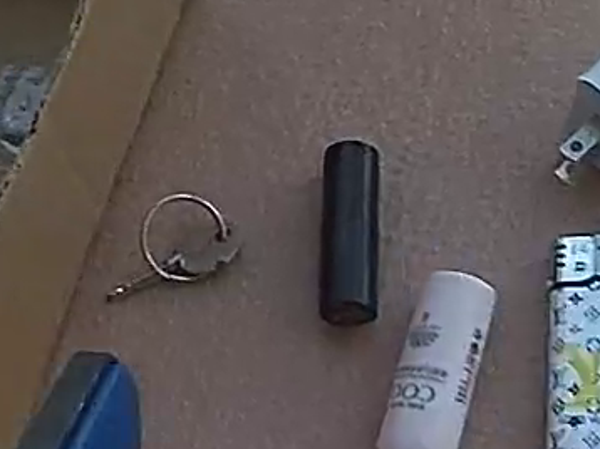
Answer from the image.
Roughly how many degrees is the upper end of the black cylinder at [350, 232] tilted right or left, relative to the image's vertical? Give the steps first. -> Ends: upper [352, 138]; lower [348, 327]
Result: 1 degree right.
